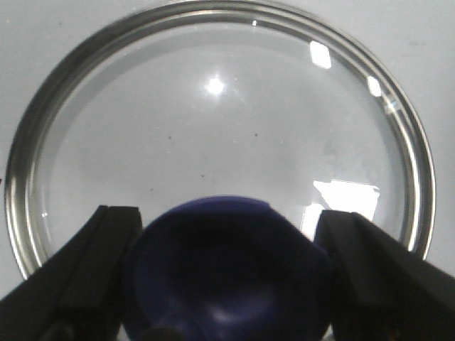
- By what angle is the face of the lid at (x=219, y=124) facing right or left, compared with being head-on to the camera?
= 0°
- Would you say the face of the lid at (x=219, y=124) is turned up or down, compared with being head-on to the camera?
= down
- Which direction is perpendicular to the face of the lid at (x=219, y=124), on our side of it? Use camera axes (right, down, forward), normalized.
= x=0.01, y=0.27, z=-0.96
